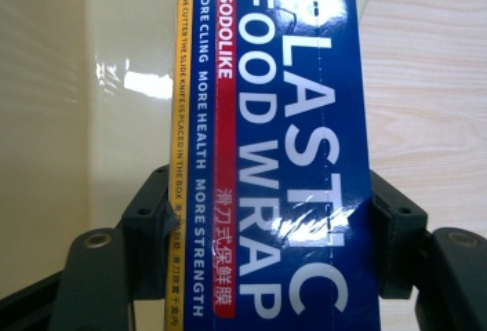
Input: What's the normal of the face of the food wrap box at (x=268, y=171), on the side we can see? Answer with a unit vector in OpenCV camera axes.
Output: x=0.10, y=-0.19, z=-0.98
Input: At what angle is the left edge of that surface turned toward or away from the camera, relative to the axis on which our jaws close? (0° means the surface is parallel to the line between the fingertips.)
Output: 3° toward the camera.
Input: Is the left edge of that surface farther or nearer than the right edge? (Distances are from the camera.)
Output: Nearer.
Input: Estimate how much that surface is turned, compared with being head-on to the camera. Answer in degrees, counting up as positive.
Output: 10
